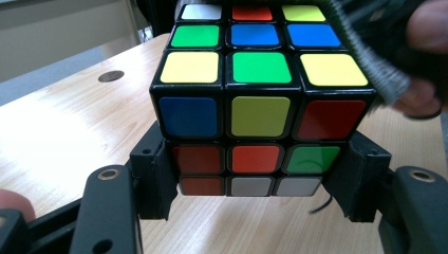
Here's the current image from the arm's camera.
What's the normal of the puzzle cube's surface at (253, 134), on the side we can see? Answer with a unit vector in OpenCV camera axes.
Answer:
x=-0.02, y=0.68, z=-0.74
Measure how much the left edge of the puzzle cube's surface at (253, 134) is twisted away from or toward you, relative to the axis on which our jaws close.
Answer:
1 degree away
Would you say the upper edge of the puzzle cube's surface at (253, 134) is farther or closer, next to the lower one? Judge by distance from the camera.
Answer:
closer
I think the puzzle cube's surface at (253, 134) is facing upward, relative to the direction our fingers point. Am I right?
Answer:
no
